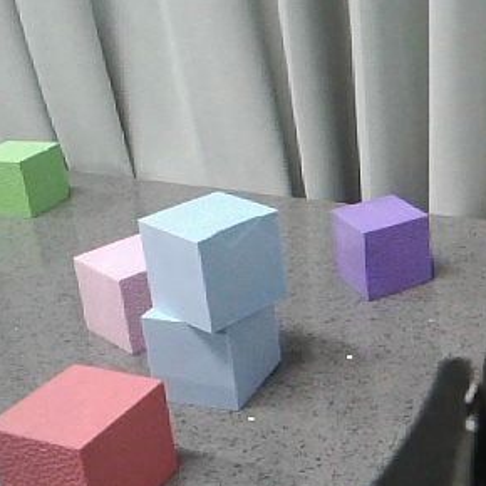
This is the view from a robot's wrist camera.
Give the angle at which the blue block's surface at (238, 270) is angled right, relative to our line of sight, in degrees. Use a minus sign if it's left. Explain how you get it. Normal (right, down, forward): (0.66, 0.21, -0.72)
Result: 42
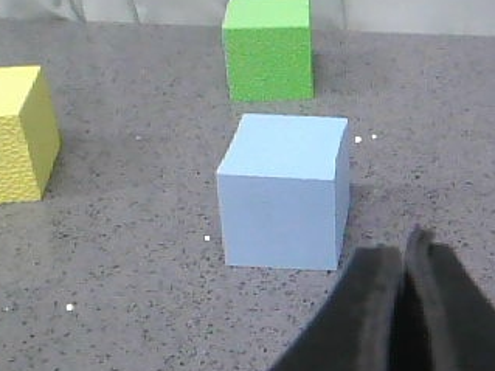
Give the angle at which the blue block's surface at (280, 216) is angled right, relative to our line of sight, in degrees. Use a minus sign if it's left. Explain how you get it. Normal (right, down, forward): (-0.21, 0.59, -0.78)
Result: -13
